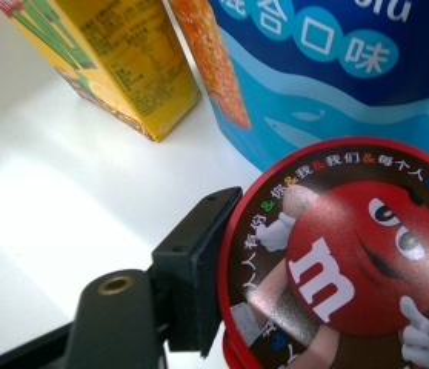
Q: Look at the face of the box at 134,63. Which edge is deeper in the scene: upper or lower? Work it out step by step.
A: Normal (right, down, forward): x=0.72, y=0.52, z=-0.46
Result: Lower.
